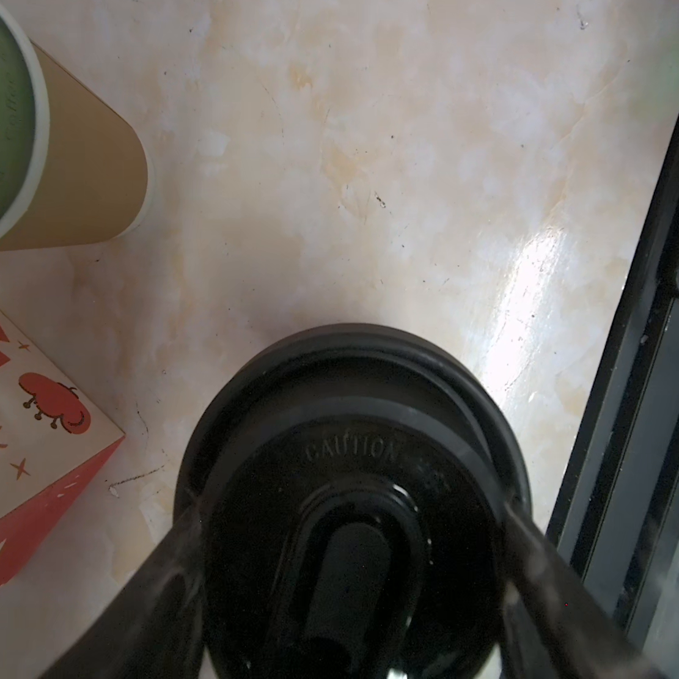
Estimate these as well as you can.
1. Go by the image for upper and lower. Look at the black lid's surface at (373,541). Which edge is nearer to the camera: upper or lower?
upper
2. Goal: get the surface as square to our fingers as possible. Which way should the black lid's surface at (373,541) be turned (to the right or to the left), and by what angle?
turn it 1 degree right
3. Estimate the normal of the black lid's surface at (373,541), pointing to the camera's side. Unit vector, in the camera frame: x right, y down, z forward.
(-0.02, 0.07, -1.00)
